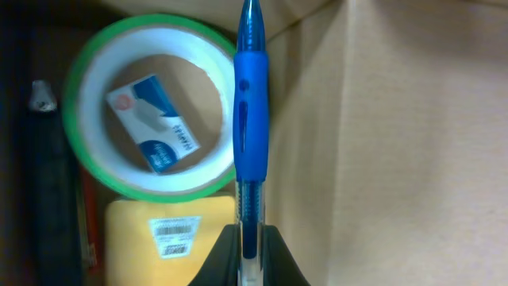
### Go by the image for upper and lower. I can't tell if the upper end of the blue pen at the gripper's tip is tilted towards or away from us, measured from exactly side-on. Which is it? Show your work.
Ends: upper <251, 0>; lower <250, 285>
Axis, lower to upper (right, down, forward): [0.00, -0.98, -0.19]
Result: Towards

